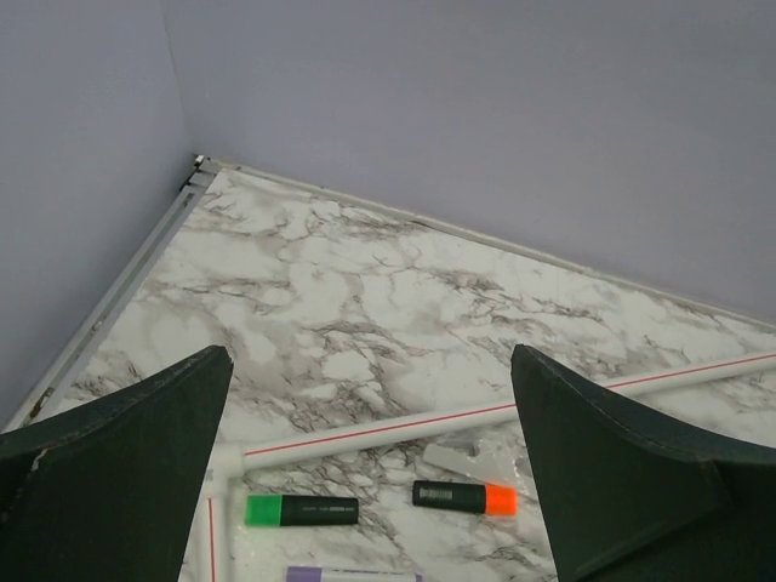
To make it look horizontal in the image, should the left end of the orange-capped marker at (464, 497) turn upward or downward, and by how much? Turn it 6° down
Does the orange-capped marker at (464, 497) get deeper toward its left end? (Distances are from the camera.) No
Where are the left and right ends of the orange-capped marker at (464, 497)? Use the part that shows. (412, 492) and (517, 503)
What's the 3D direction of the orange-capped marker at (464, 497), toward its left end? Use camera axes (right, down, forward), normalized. (-0.99, -0.14, -0.07)
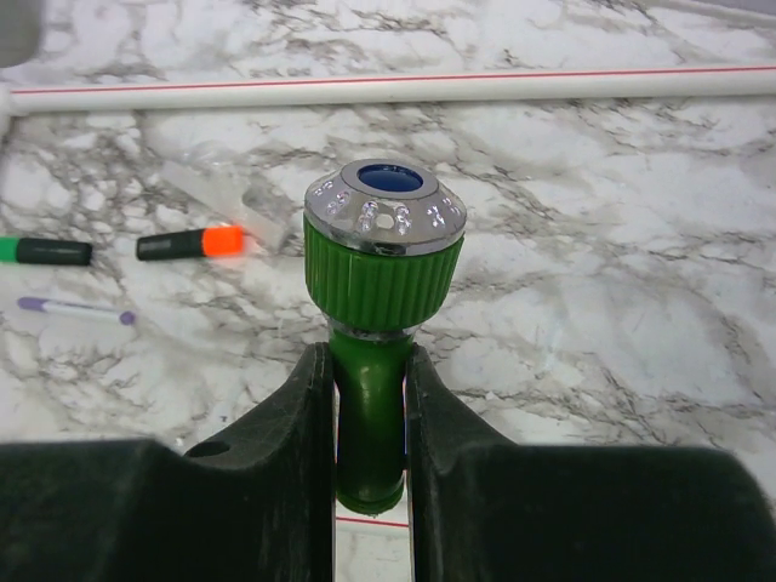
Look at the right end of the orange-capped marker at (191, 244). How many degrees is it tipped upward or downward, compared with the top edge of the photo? 6° up
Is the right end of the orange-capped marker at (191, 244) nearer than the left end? Yes
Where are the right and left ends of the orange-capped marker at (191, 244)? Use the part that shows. (243, 239) and (135, 251)
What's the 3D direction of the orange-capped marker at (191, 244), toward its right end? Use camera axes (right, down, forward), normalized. (0.98, -0.08, -0.16)
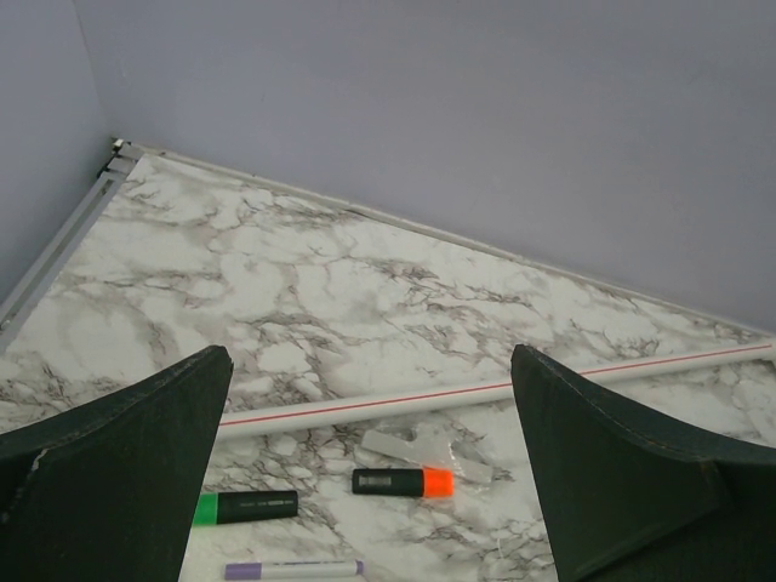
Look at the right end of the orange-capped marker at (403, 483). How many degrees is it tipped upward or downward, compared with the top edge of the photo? 1° down
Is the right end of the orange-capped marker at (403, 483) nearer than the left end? No
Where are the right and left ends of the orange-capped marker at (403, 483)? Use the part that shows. (454, 483) and (352, 482)
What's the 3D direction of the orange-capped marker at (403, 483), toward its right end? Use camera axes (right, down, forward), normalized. (0.97, 0.10, 0.20)
